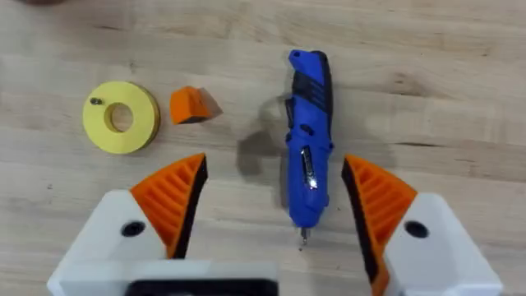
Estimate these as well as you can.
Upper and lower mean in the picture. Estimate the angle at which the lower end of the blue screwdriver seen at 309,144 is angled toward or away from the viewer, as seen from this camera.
away from the viewer by 3 degrees
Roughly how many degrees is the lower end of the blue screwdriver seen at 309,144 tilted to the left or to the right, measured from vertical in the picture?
to the left by 3 degrees
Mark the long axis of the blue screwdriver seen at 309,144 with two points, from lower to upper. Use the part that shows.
304,238 and 314,49
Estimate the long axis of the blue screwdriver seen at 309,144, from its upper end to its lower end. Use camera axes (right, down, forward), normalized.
(-0.05, 1.00, 0.07)
